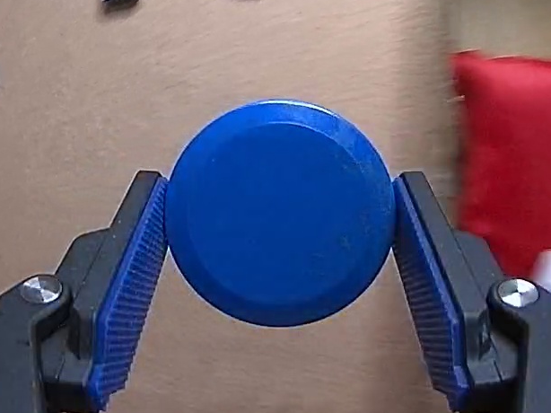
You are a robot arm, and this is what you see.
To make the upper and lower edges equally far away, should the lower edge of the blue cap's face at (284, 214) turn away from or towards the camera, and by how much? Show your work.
Normal (right, down, forward): [-0.11, 0.10, -0.99]
Result: turn it 7 degrees towards the camera
